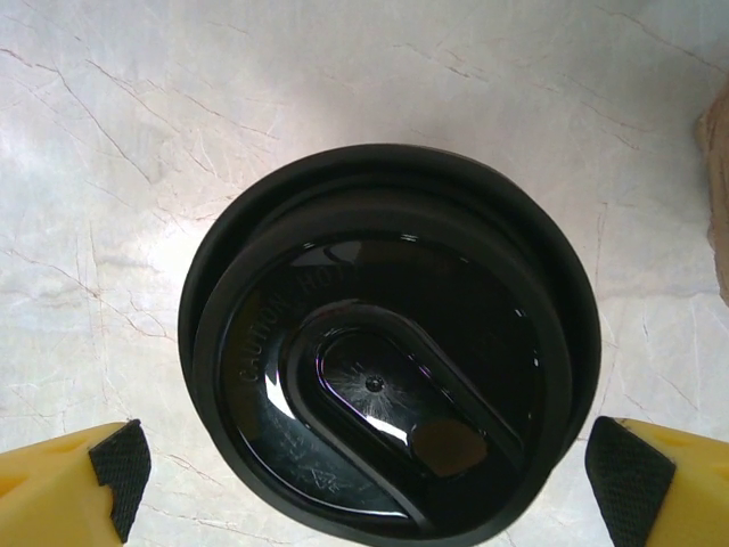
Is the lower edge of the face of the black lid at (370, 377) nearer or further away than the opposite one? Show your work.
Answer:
Normal (right, down, forward): [-0.14, 0.28, -0.95]
Result: Further away
